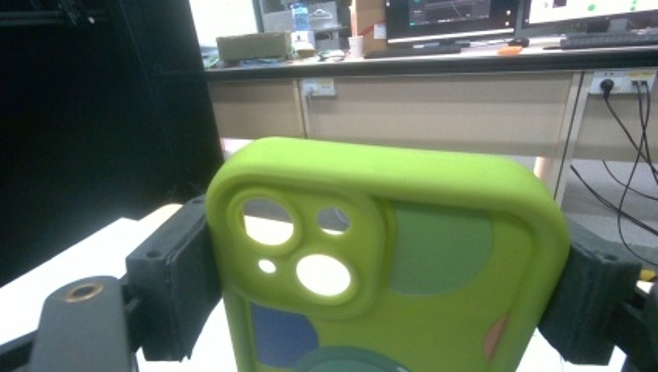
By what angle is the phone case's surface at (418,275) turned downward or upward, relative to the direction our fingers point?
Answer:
5° down.
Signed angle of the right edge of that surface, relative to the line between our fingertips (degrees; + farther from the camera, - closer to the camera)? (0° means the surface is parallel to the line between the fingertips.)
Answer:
-10
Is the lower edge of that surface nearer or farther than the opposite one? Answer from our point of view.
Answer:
Farther.
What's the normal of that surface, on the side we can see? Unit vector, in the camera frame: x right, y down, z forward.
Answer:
x=-0.17, y=0.38, z=-0.91
